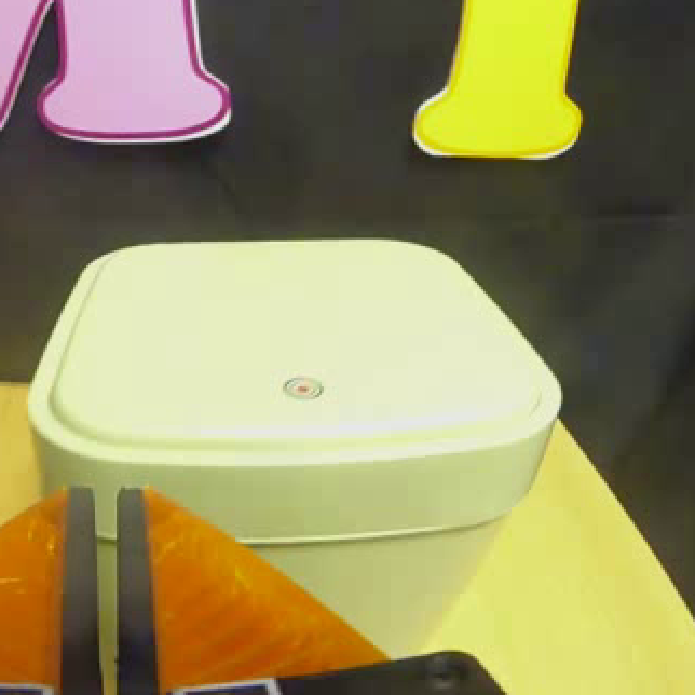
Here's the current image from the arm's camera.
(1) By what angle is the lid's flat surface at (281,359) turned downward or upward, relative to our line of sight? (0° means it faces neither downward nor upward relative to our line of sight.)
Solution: Up by 59 degrees.
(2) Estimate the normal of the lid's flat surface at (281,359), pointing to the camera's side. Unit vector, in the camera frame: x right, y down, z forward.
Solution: [0.08, -0.87, -0.49]
